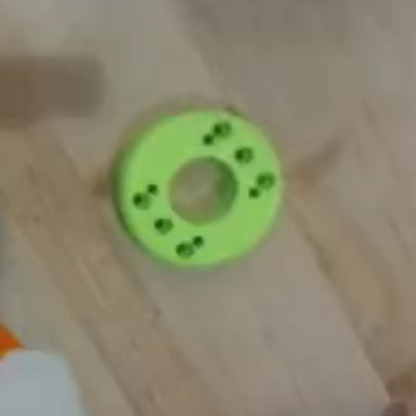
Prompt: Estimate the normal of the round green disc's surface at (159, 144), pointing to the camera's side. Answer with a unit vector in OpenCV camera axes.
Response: [0.39, 0.15, -0.91]

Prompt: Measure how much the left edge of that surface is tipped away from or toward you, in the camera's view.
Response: Toward me by 20 degrees

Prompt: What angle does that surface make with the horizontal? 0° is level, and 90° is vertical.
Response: 1 degree

